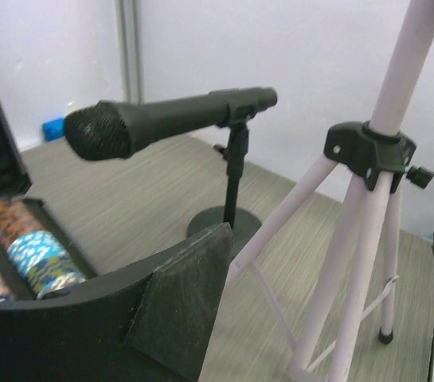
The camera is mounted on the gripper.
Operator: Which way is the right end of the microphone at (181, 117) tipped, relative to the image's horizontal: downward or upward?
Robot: Up.
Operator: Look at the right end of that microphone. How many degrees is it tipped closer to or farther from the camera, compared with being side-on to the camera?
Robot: 41° farther.
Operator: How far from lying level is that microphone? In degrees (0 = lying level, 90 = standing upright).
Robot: 4°.
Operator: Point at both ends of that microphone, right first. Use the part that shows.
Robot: (277, 96) and (67, 142)
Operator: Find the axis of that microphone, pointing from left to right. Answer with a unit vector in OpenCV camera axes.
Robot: x=0.70, y=-0.35, z=0.62
